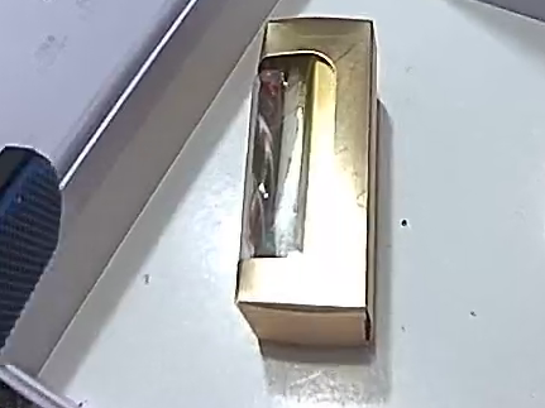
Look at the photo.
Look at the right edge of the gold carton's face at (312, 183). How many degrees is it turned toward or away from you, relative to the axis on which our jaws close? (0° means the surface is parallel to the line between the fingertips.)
Toward by 4 degrees.
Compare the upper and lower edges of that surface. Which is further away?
Upper.
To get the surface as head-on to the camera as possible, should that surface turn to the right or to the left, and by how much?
Turn it right by 7 degrees.
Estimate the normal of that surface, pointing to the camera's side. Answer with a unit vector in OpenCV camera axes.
(-0.15, -0.41, -0.90)
